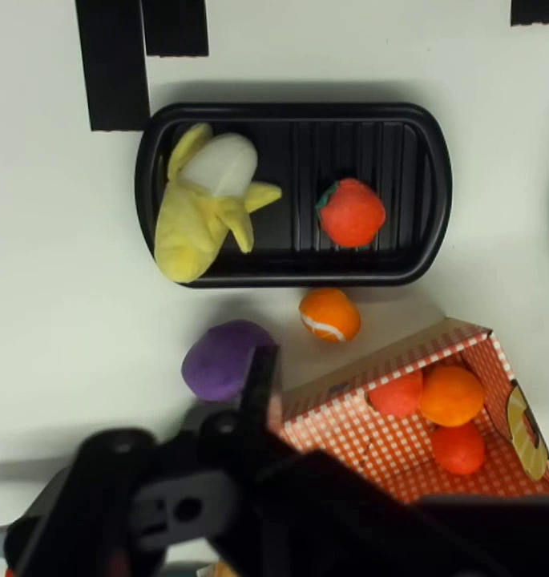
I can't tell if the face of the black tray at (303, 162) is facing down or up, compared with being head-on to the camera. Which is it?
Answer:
Down
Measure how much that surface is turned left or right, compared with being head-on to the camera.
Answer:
2° left
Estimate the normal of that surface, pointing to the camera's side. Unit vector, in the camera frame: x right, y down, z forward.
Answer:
(-0.08, 0.35, -0.93)
